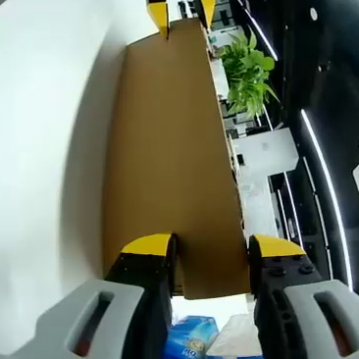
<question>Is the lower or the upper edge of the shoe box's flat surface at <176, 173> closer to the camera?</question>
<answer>lower</answer>
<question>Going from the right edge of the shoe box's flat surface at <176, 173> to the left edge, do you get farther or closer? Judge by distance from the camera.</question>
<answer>farther</answer>
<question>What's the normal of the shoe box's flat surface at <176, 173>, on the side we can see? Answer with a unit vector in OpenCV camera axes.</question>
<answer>(-0.37, -0.30, -0.88)</answer>
